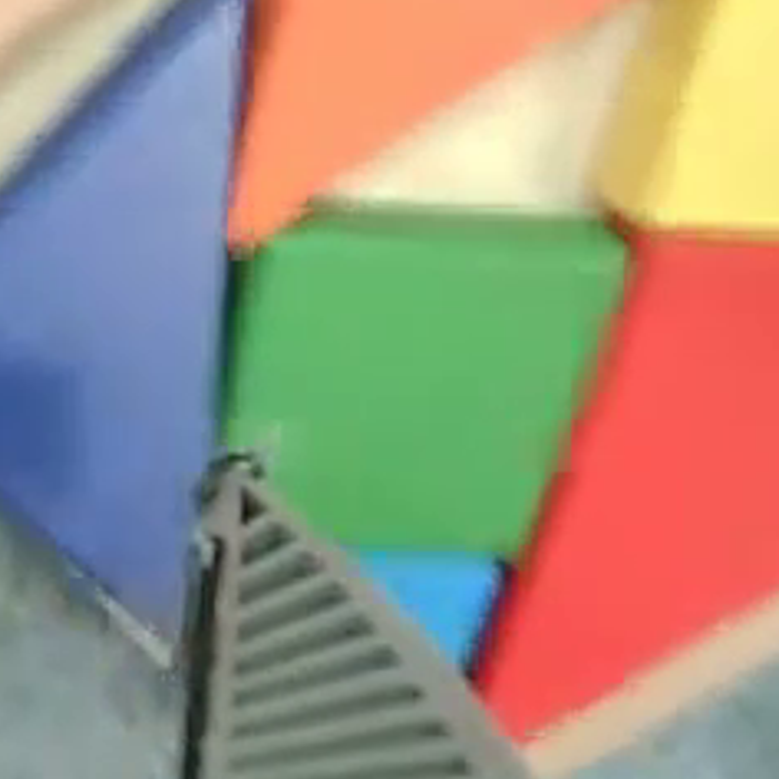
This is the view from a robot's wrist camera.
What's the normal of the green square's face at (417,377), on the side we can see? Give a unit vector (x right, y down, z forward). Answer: (0.31, 0.53, -0.79)
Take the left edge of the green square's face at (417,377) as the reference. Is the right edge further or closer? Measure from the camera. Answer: further
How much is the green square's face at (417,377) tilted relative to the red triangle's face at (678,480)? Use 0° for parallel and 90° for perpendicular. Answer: 1 deg
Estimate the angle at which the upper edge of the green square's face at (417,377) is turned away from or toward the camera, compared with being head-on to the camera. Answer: toward the camera by 34 deg
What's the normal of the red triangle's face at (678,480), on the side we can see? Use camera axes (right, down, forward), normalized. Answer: (0.33, 0.54, -0.77)
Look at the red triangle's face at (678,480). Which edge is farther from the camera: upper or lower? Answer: the lower edge
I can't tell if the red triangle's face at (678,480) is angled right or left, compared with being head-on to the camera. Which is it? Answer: right
